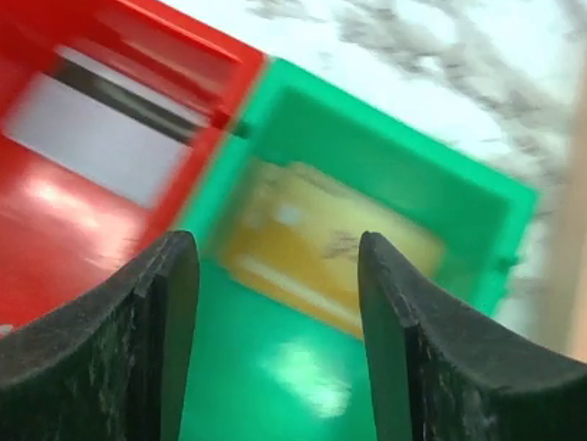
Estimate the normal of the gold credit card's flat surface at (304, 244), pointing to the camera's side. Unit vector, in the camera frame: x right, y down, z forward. (0.09, -0.21, -0.97)
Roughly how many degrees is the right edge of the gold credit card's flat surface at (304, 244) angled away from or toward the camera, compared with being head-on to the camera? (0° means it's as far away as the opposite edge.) 6° away.
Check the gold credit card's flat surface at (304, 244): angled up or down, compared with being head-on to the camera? Up.
